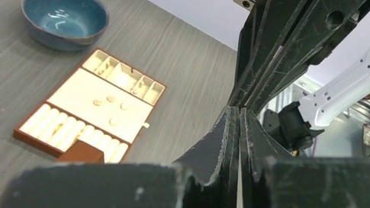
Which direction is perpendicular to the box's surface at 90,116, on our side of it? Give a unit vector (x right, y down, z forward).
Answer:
(0.36, -0.52, -0.78)
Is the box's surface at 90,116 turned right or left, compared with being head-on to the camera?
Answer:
Right.
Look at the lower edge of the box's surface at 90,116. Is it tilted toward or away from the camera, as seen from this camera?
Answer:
Toward the camera.
